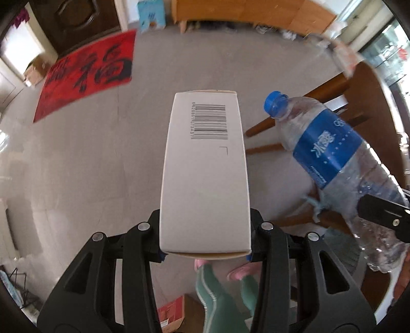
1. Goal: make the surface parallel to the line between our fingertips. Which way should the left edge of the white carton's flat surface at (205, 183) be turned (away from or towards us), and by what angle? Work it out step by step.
Normal (right, down, forward): x=-0.01, y=-0.36, z=-0.93
Line between the fingertips: x=1.00, y=0.01, z=0.01
Result: turn it towards us by 1°
